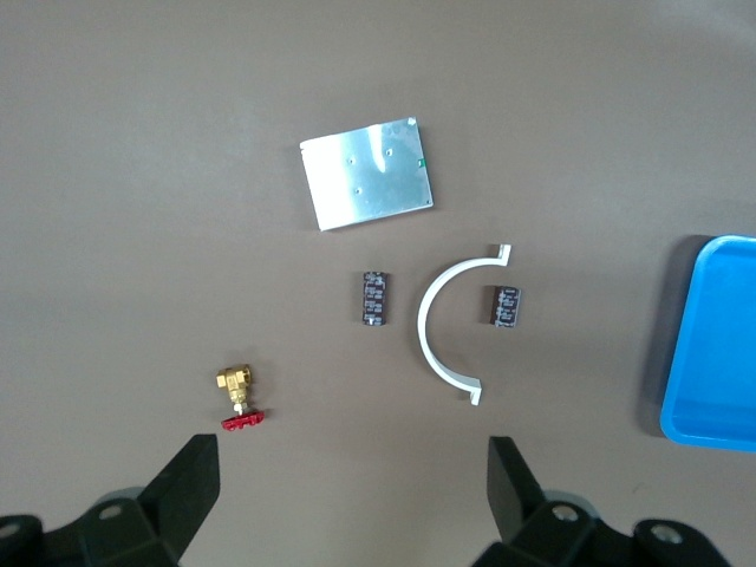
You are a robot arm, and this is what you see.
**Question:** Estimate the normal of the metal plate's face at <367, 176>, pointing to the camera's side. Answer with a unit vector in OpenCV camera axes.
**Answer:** x=0.00, y=0.17, z=-0.99

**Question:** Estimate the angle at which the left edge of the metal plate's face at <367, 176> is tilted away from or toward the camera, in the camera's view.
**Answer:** 1° away from the camera

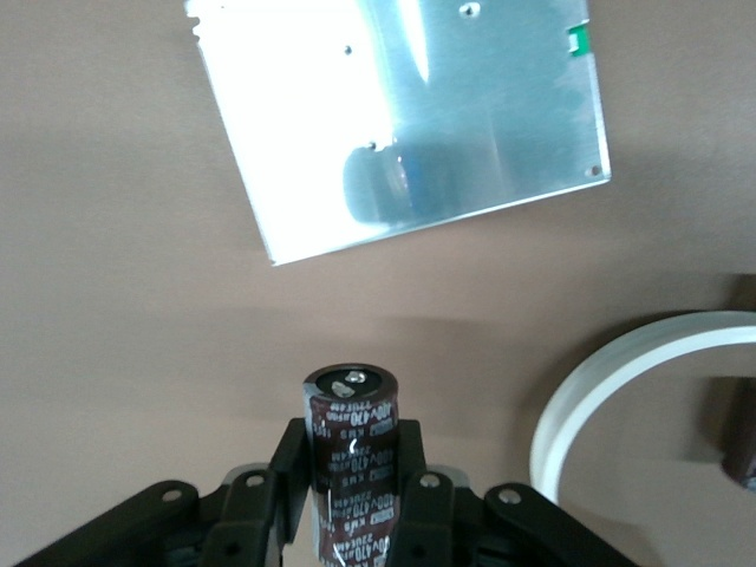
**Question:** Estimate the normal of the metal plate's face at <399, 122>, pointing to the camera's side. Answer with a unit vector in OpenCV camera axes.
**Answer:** x=-0.10, y=0.29, z=-0.95

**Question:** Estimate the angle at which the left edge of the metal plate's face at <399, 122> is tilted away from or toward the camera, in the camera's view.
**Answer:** 3° away from the camera

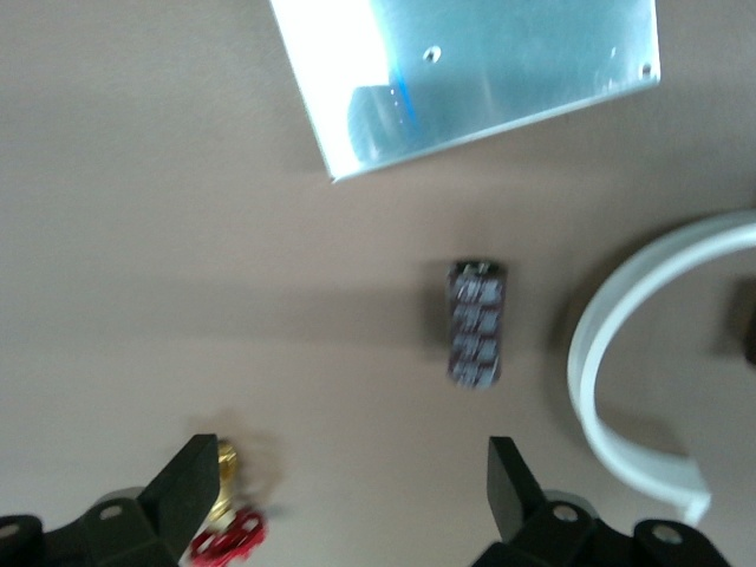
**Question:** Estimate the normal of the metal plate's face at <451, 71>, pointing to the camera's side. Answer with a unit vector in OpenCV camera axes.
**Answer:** x=-0.09, y=0.40, z=-0.91

